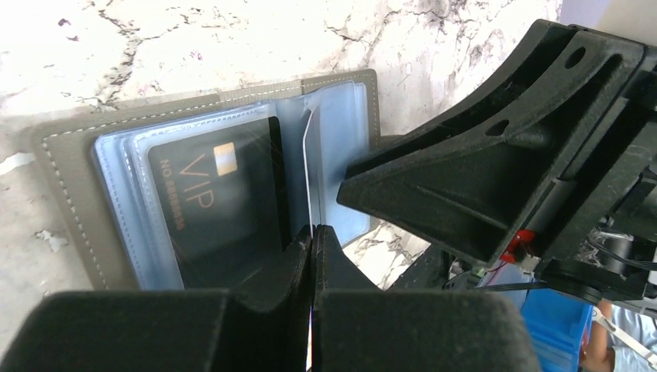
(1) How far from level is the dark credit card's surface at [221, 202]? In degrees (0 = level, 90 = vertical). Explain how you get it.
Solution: Normal (right, down, forward): x=0.74, y=0.19, z=-0.64
Up: x=0.72, y=0.21, z=-0.66
Result: 2 degrees
